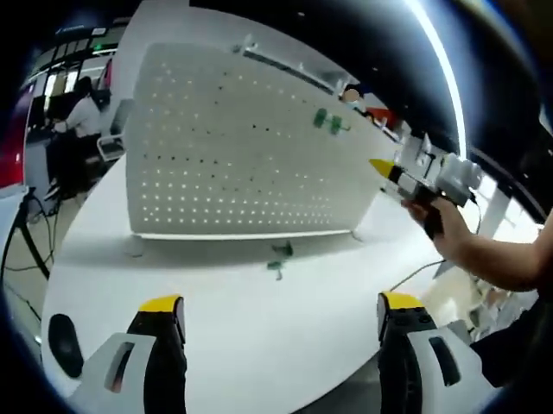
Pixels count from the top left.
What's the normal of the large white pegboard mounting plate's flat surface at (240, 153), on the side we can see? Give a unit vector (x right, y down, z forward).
(0.42, 0.54, -0.73)
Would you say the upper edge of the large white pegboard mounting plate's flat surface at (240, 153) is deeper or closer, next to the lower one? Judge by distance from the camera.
Closer
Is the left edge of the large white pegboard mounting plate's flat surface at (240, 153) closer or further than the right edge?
Closer
